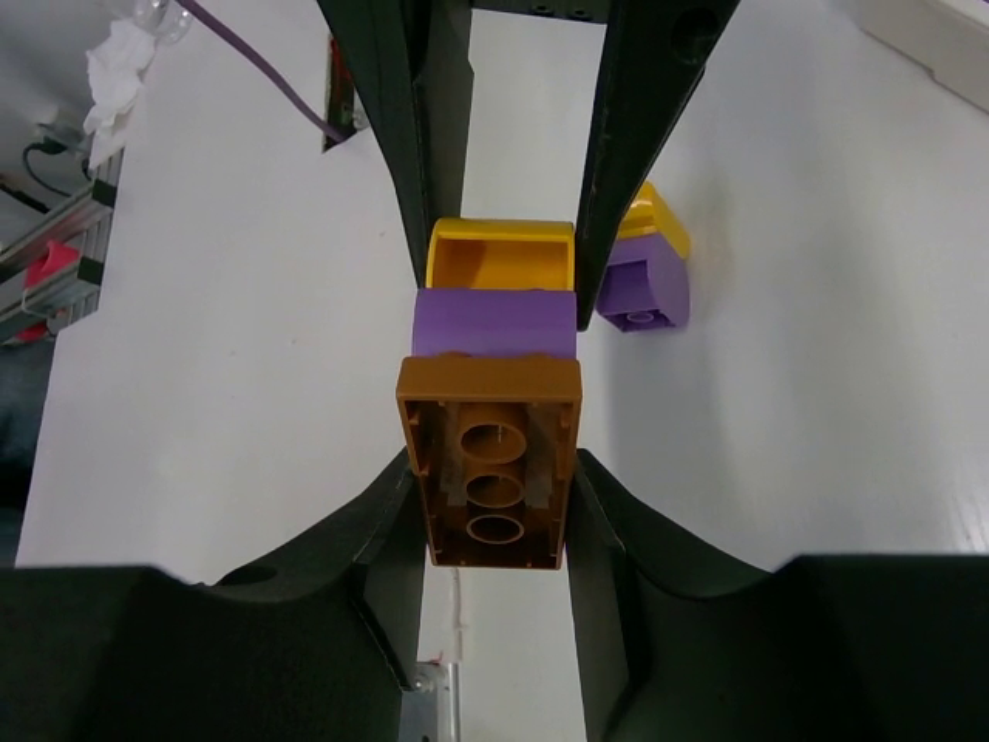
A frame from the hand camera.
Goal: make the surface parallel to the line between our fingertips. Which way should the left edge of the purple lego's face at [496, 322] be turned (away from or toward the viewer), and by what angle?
turn it toward the viewer by 2 degrees
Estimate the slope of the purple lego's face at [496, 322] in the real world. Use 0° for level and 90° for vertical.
31 degrees
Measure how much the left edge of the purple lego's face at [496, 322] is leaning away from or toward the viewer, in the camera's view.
away by 3 degrees
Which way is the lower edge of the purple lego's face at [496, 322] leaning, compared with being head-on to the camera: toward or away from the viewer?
toward
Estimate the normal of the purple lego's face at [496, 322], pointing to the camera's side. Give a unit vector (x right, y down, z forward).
[-0.05, -0.40, -0.91]
